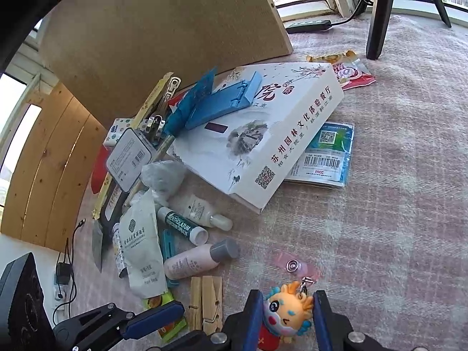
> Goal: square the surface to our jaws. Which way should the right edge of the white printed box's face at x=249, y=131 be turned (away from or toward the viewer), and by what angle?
Turn it 25° away from the viewer
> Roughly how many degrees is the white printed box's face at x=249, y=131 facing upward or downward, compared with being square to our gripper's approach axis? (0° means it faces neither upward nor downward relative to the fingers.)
30° up
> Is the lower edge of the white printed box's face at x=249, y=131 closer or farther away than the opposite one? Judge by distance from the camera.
Closer
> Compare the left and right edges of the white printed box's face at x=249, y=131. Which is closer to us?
Right
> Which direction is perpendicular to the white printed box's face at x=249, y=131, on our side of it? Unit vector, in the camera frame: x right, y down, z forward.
[-0.61, -0.45, -0.65]
